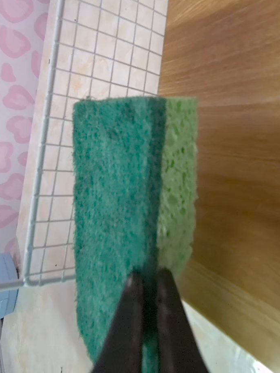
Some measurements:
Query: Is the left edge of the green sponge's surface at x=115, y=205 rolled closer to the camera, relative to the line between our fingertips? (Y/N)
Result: N
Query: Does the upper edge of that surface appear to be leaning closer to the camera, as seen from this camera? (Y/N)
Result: Y
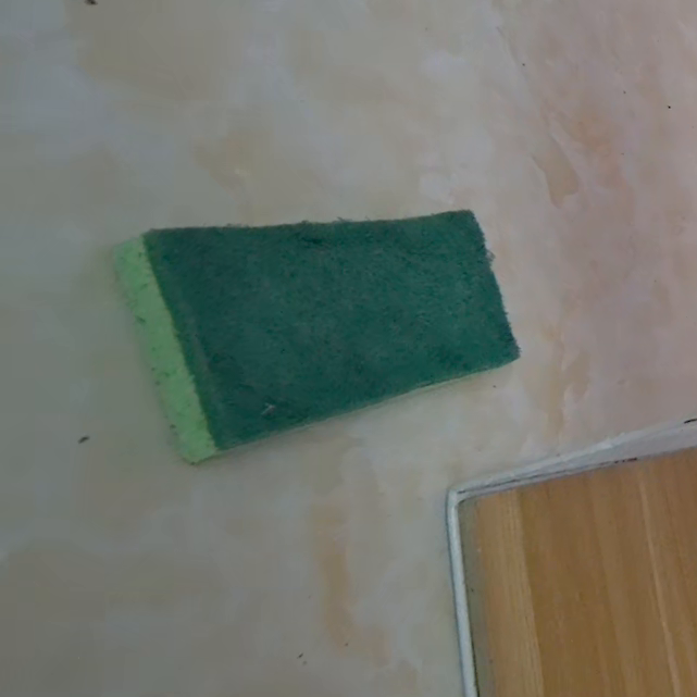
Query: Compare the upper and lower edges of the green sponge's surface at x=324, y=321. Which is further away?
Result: The upper edge
